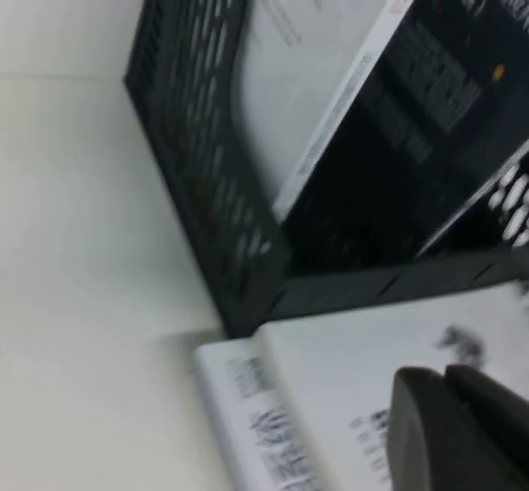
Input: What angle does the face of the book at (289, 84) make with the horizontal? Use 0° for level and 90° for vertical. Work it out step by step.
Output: Normal (right, down, forward): x=-0.84, y=0.14, z=-0.52
Up: x=0.37, y=-0.60, z=-0.70
Result: 88°.
